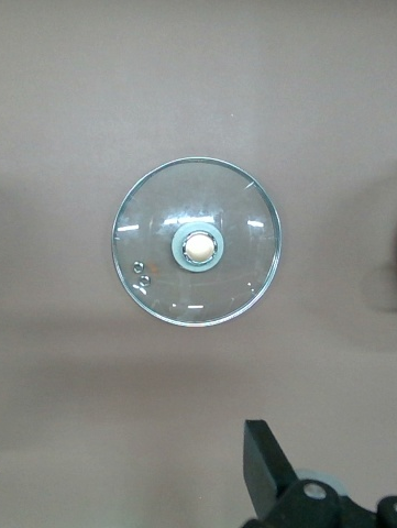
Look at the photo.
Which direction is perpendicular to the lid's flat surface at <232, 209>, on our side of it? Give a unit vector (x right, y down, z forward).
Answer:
[0.12, 0.12, -0.99]
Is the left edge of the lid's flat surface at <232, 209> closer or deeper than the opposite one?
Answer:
Closer.
